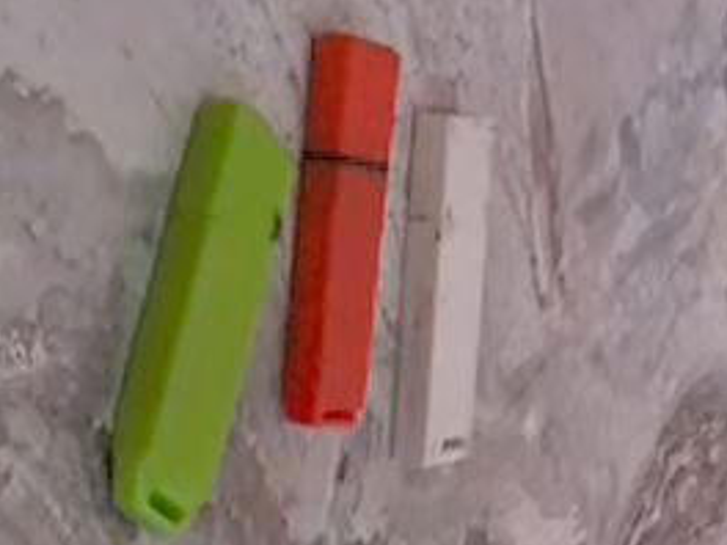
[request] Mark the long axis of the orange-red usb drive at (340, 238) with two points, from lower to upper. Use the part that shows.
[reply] (320, 426) and (362, 36)
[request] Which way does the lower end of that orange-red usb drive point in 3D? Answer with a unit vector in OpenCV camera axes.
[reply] (-0.13, 0.99, -0.04)
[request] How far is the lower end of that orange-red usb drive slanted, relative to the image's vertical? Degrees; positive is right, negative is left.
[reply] -6
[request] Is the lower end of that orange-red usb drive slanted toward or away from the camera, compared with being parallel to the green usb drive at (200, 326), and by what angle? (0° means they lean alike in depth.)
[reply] Away by 17 degrees
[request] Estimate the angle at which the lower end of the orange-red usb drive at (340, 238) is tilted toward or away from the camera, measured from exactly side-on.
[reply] Toward by 3 degrees
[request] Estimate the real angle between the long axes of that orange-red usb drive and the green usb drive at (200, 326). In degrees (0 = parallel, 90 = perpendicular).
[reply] 20 degrees
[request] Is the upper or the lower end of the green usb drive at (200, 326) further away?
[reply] Upper
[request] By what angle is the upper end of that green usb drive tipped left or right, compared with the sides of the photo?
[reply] Right by 14 degrees
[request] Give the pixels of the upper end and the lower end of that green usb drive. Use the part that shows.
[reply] (255, 110) and (148, 526)
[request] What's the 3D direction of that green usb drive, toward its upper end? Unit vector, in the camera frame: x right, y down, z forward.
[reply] (0.27, -0.90, 0.34)
